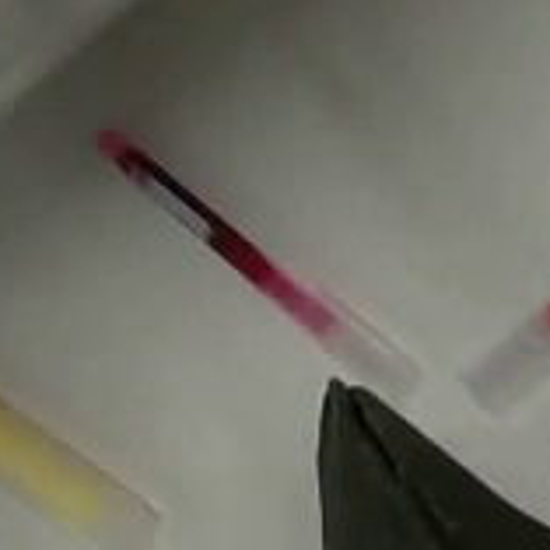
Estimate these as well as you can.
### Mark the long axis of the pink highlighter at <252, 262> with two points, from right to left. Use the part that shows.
<409, 390> and <97, 137>

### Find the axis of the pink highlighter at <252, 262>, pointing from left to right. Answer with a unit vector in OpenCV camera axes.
(0.70, 0.57, -0.44)

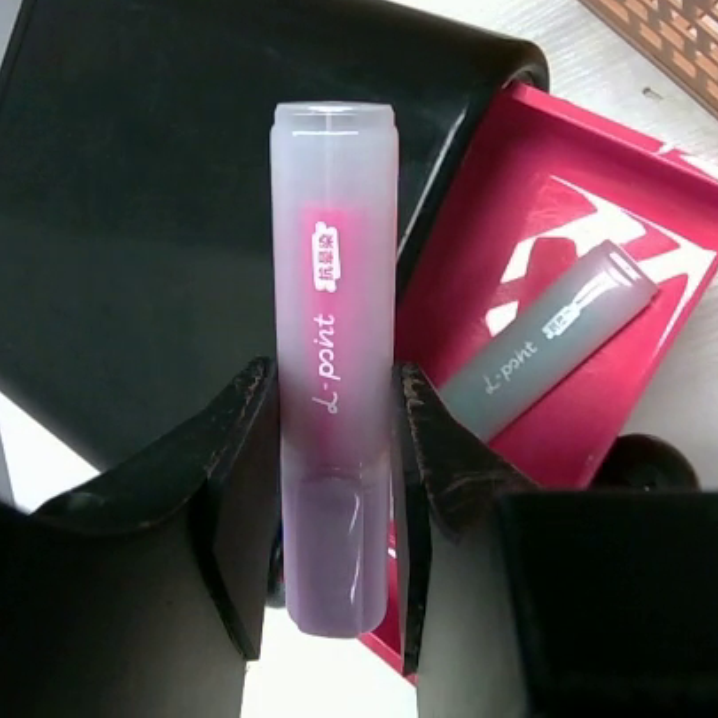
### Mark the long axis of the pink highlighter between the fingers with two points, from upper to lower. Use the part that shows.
<332, 103> and <339, 637>

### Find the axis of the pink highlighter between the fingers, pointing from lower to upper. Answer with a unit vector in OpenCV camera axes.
(0.00, -0.95, -0.32)

